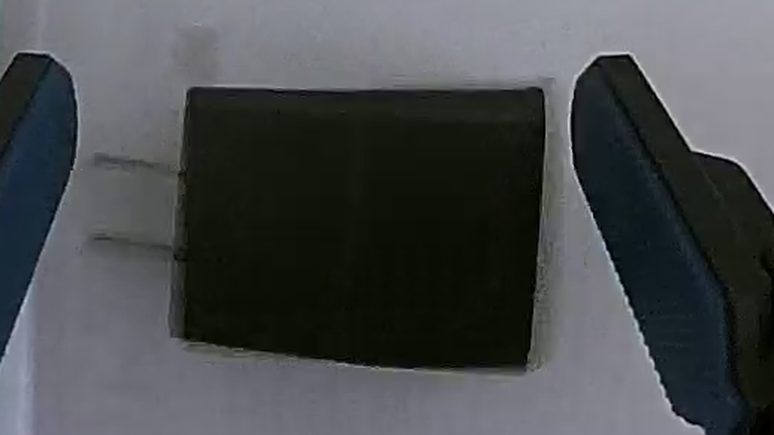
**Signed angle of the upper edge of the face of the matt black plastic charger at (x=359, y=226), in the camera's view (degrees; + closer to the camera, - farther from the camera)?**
5

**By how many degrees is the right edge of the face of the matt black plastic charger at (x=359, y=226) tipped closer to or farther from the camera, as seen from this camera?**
closer by 18 deg

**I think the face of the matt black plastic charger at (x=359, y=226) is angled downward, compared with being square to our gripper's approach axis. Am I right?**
no

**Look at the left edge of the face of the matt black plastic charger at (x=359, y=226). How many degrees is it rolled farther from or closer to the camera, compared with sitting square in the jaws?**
farther by 21 deg

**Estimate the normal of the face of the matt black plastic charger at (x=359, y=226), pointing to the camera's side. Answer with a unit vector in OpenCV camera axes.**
x=-0.27, y=0.07, z=-0.96

